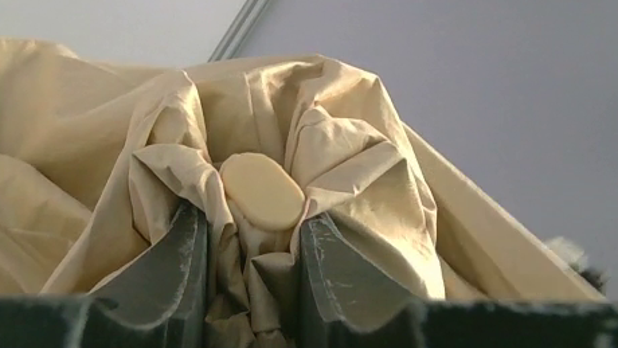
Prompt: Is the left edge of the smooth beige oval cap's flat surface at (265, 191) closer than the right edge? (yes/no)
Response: Yes.

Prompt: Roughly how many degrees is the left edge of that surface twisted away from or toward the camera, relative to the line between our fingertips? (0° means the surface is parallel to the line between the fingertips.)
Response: Toward the camera by 11°.

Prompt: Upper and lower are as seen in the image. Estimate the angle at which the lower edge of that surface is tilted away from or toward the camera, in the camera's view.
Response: Toward the camera by 40°.

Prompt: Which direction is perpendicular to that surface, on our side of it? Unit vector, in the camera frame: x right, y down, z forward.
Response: (0.24, -0.65, -0.72)

